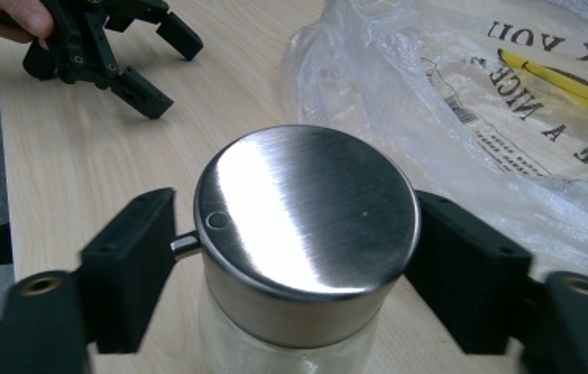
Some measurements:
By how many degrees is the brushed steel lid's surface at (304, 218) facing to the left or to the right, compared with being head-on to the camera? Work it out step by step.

Normal (right, down, forward): x=0.08, y=-0.63, z=-0.77
Result: 7° right

